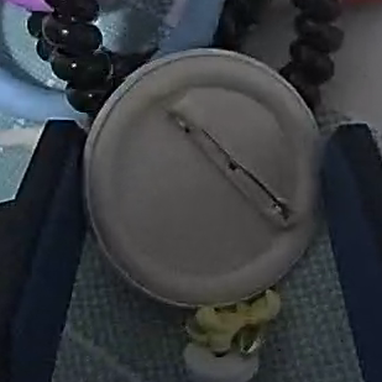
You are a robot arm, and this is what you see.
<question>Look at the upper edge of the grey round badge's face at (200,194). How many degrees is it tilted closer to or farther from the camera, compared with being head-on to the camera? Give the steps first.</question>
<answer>Normal (right, down, forward): [0.00, 0.00, -1.00]
Result: 0 deg</answer>
